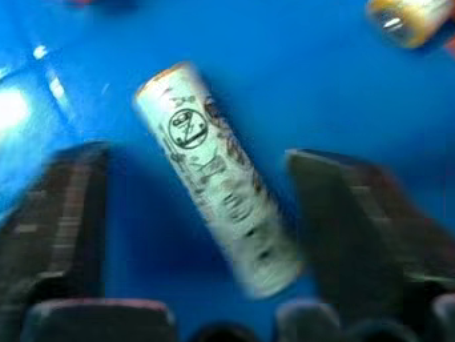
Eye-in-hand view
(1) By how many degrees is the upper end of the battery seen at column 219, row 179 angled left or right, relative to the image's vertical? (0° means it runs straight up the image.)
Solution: left by 31°
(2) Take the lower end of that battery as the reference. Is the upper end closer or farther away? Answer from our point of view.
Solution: closer
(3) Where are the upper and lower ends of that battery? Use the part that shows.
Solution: column 157, row 74 and column 284, row 288
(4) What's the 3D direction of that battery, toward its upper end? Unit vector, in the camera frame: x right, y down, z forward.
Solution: x=-0.49, y=-0.85, z=-0.21
